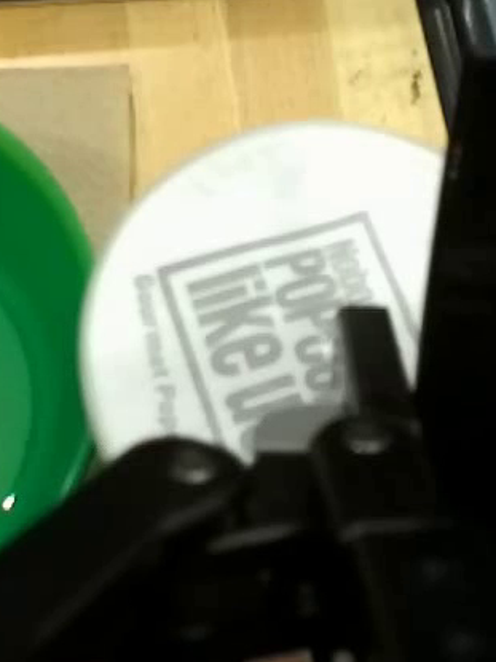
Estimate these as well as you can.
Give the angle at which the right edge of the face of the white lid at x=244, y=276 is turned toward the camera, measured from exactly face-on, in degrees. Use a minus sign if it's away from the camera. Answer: -6
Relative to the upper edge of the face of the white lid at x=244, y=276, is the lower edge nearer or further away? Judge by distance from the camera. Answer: Nearer.
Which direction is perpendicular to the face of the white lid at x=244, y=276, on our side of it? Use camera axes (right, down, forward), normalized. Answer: (0.11, -0.29, -0.95)
